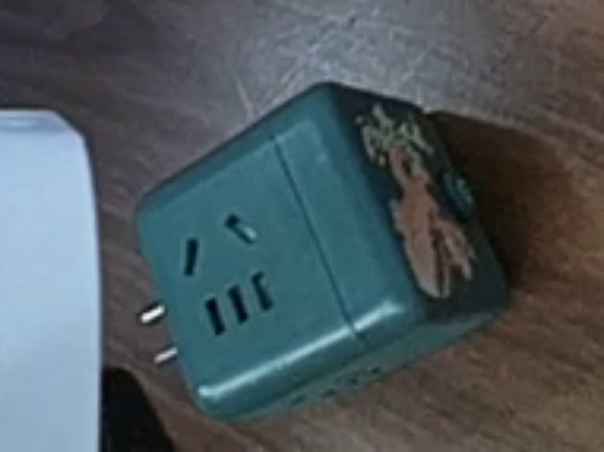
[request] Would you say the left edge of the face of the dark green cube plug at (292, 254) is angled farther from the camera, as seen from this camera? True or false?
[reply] True.
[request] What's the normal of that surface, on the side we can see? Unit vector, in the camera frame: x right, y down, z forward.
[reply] x=-0.50, y=-0.03, z=-0.86
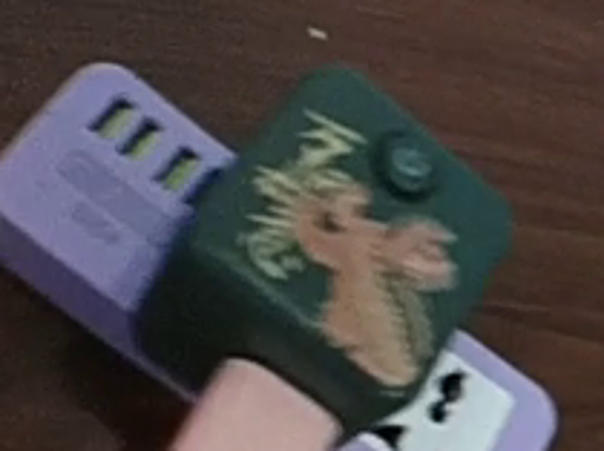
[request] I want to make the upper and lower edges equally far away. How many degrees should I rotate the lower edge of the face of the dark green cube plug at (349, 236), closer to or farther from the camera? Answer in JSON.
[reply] {"turn": "farther", "degrees": 24}
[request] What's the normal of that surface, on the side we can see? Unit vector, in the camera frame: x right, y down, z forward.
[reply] x=0.37, y=-0.38, z=-0.85
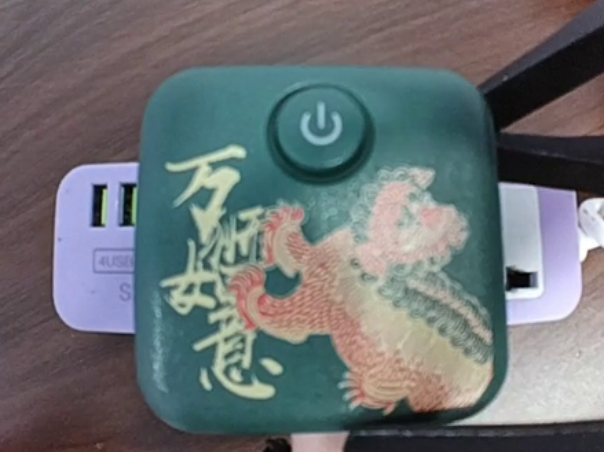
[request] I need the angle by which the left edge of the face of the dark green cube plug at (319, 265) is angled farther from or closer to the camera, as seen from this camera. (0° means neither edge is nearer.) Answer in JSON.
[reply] {"direction": "closer", "degrees": 2}
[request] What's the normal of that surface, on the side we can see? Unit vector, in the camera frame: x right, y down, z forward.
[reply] x=0.00, y=-0.15, z=-0.99
